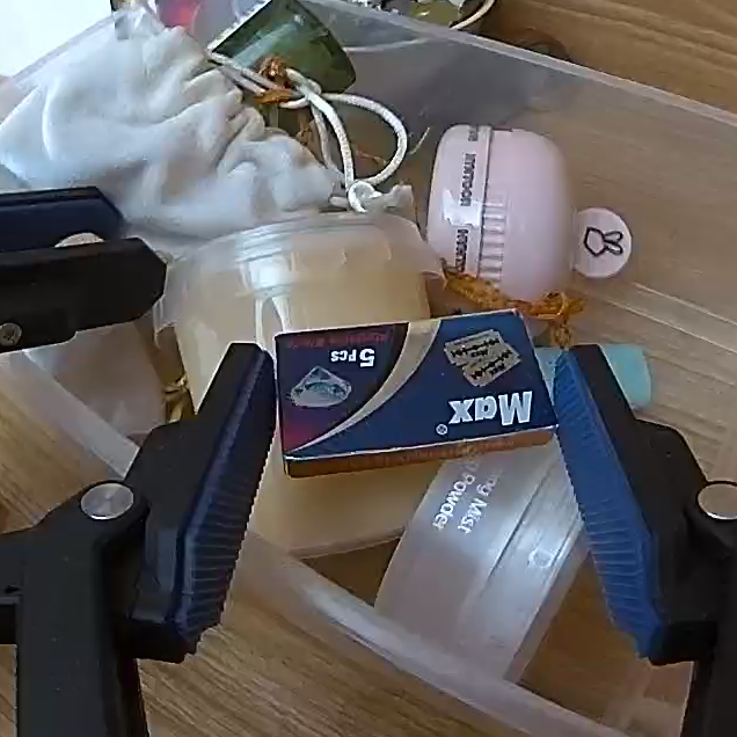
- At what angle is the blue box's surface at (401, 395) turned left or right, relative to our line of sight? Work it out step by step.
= Normal (right, down, forward): x=0.01, y=-0.47, z=-0.88
Result: 3° right.
